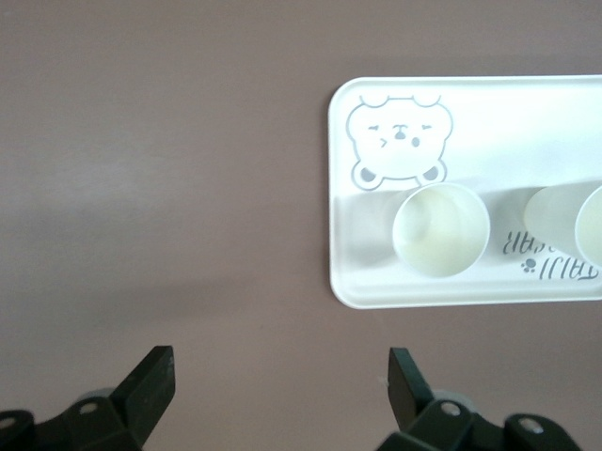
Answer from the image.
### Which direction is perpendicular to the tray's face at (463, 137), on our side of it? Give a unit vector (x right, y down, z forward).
x=0.03, y=0.13, z=-0.99

